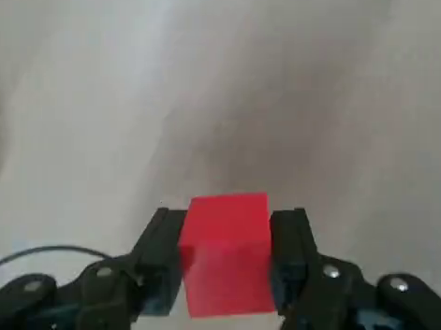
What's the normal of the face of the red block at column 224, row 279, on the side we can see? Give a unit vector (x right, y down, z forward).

x=-0.12, y=0.44, z=-0.89

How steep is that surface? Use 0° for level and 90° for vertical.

9°

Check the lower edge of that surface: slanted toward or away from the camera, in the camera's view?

away

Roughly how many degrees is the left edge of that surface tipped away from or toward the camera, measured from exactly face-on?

8° away

